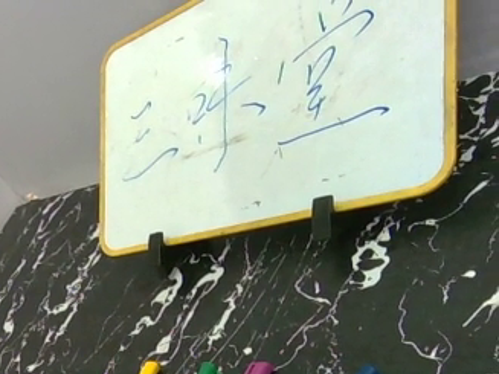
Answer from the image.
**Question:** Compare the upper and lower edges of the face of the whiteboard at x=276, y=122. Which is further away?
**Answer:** the upper edge

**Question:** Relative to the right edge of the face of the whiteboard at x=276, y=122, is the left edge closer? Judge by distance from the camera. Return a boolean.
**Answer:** false

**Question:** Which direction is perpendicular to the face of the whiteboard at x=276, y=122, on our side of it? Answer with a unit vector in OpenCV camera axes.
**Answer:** [-0.51, -0.26, -0.82]

